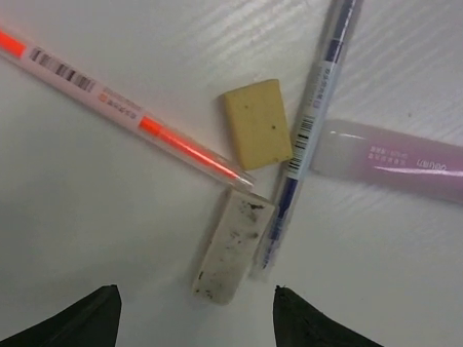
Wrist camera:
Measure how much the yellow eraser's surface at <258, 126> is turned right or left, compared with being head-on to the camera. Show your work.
Normal (right, down, forward): x=0.11, y=0.23, z=-0.97
Result: 10 degrees right
